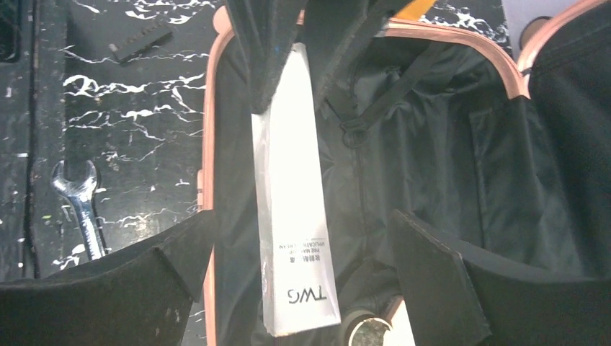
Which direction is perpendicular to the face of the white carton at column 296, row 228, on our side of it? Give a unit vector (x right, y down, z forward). (0.30, -0.31, -0.90)
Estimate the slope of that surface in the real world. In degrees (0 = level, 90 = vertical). 10 degrees
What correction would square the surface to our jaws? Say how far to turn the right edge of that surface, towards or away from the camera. turn it 17 degrees towards the camera
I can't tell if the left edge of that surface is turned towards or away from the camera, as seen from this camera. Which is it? towards the camera
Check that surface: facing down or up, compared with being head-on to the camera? up
